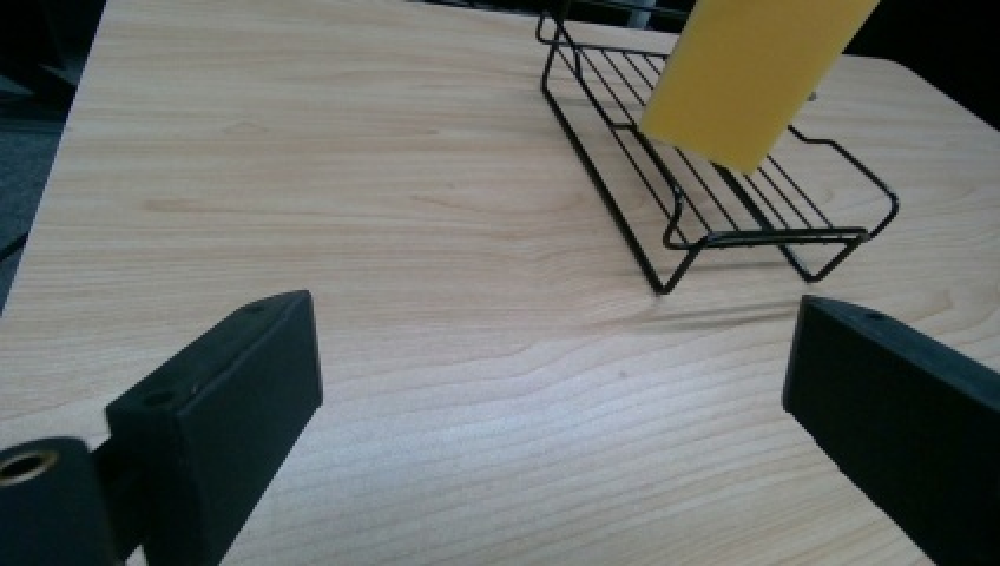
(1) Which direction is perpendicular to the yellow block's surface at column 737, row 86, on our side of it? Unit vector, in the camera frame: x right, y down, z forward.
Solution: x=-0.29, y=0.66, z=-0.70
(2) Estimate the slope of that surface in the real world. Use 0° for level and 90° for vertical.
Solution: 88°
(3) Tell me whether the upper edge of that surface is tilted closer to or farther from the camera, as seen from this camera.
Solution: closer to the camera
